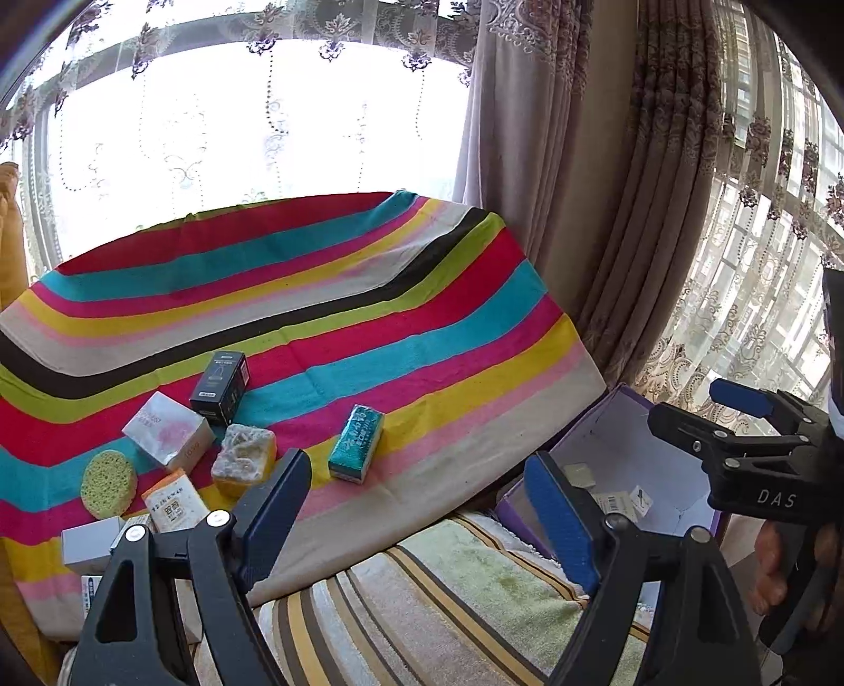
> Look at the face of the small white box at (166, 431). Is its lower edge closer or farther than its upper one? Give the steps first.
Normal (right, down, forward): (0.15, -0.79, -0.59)
Result: closer
